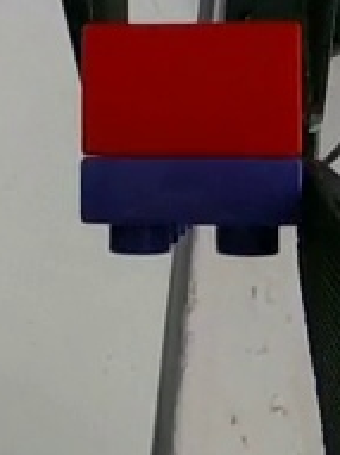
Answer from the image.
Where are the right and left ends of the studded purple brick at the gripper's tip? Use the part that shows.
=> x=303, y=192 and x=81, y=195
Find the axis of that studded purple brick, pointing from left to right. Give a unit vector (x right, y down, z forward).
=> x=1.00, y=-0.01, z=-0.08
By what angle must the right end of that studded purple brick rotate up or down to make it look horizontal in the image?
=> turn it down by 1 degree
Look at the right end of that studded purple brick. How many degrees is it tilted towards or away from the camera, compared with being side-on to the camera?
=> towards by 3 degrees
